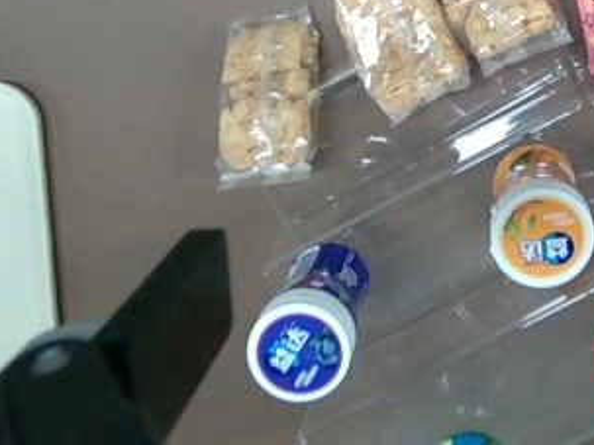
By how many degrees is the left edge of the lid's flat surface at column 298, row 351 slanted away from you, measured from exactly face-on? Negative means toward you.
13
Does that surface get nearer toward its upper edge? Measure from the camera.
Yep
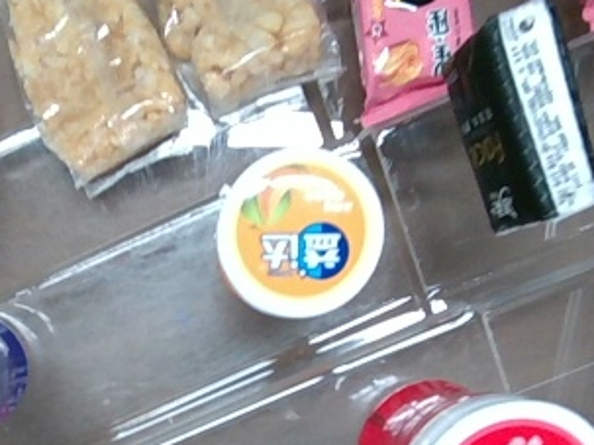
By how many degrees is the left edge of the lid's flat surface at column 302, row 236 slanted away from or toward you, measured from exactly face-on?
Toward by 8°
